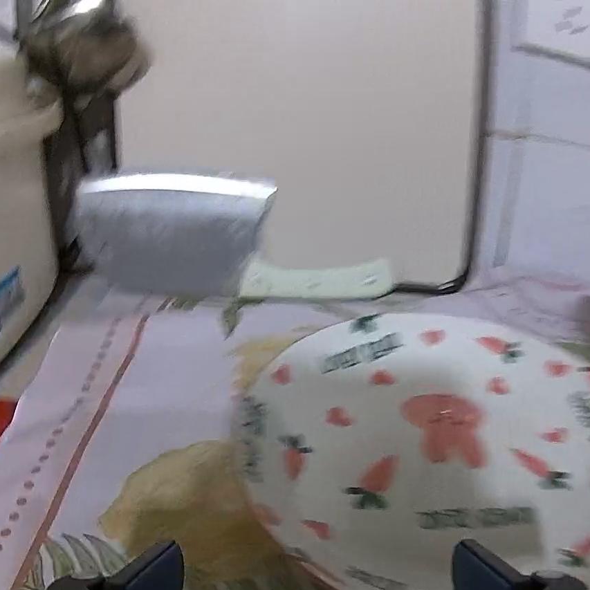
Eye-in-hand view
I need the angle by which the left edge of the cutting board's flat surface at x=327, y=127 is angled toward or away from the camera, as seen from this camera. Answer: 2° away
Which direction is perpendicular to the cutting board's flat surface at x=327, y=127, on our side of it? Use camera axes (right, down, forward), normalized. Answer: (-0.09, 0.31, -0.95)
